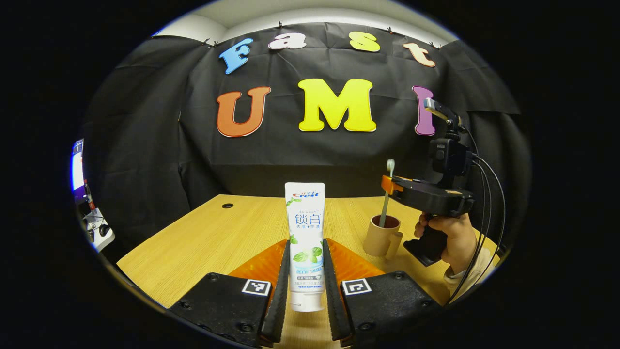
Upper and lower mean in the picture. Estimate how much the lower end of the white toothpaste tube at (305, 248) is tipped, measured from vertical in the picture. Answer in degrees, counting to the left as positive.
-1

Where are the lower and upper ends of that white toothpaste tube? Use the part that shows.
(306, 311) and (304, 182)

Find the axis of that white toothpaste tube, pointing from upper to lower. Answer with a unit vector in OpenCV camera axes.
x=0.02, y=0.89, z=-0.45

